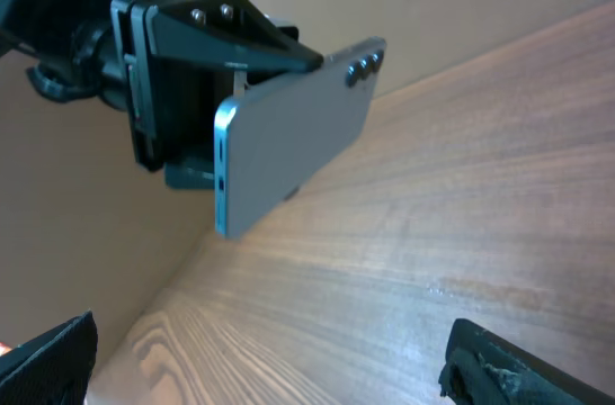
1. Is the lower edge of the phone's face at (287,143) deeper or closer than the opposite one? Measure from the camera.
deeper
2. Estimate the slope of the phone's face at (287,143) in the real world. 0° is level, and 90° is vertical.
49°
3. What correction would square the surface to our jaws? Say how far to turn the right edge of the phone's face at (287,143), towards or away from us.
turn it 52° towards us
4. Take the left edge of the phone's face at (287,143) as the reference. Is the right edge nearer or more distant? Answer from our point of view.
more distant
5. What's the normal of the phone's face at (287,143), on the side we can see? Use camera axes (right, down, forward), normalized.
(0.82, 0.43, -0.37)
